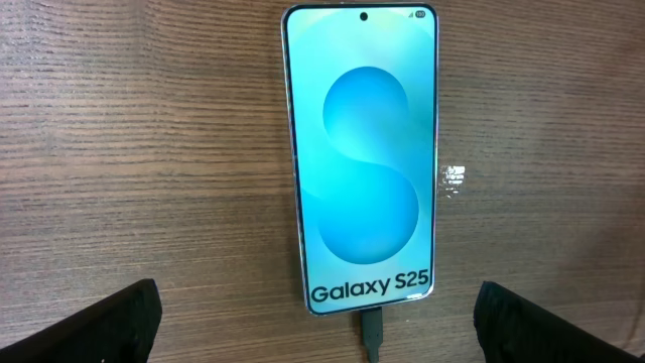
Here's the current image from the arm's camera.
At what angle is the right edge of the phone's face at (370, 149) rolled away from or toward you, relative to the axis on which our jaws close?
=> 11 deg away
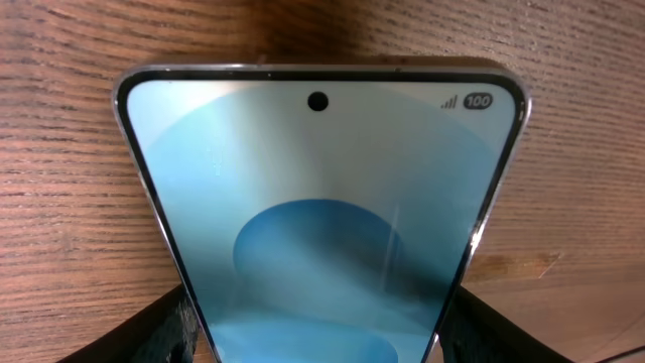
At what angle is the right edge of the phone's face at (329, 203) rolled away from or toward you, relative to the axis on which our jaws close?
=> 1 deg away
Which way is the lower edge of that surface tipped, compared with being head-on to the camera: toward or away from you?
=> away
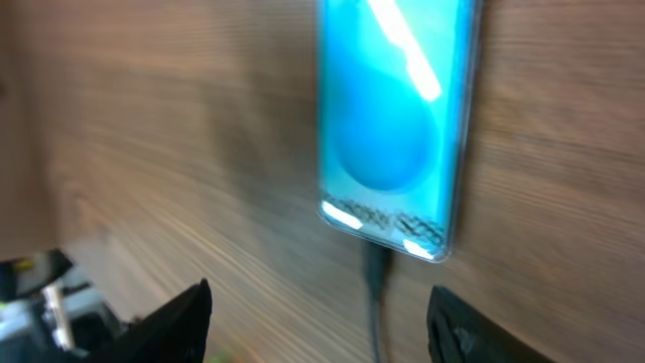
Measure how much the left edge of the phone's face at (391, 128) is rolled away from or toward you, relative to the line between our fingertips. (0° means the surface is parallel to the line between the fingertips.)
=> 41 deg away
